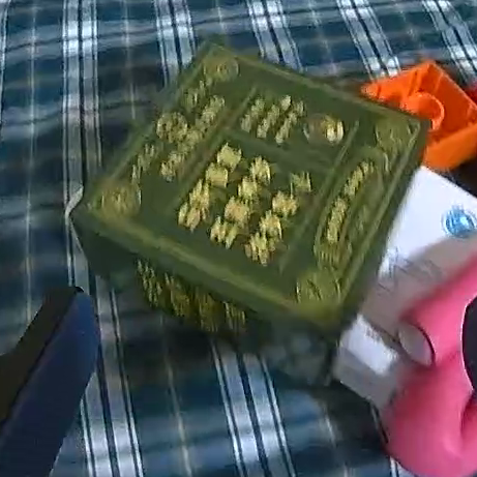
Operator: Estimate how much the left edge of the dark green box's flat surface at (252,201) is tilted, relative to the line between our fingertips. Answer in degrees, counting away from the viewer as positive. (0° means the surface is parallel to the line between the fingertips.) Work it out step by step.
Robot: Normal (right, down, forward): [-0.02, -0.49, -0.87]
Line between the fingertips: [1.00, 0.01, -0.05]
Result: -1
